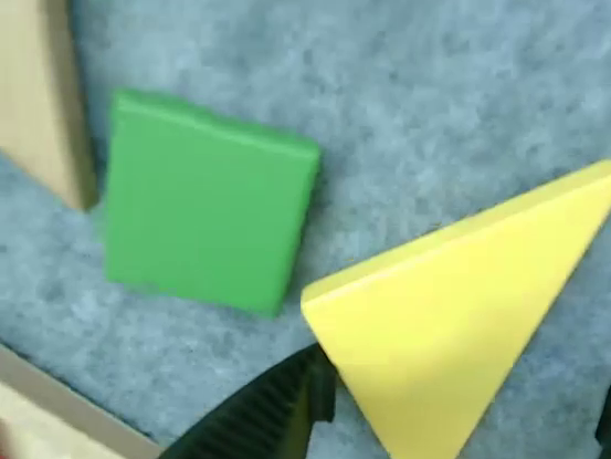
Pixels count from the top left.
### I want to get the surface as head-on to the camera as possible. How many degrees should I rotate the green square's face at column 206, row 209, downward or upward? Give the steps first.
Normal (right, down, forward): [-0.06, 0.44, -0.89]
Result: Turn it upward by 25°.

